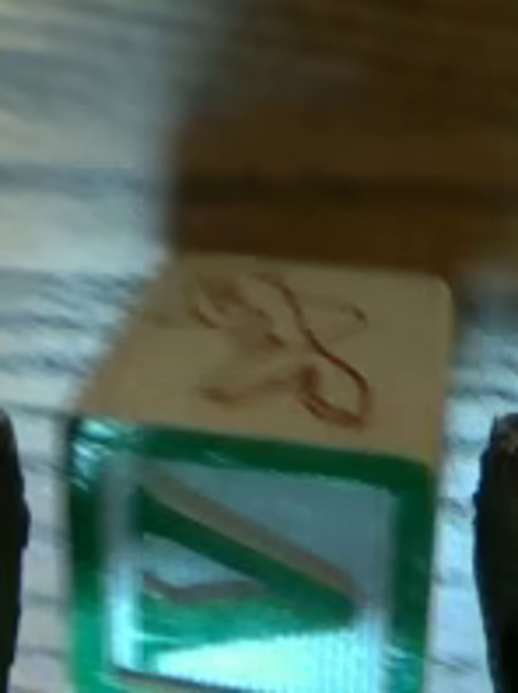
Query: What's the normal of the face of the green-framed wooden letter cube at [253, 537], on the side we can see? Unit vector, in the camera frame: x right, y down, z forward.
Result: (-0.16, 0.36, -0.92)
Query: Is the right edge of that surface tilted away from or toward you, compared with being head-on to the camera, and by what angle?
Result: toward by 11 degrees
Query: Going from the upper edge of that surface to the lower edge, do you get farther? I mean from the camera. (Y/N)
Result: Y
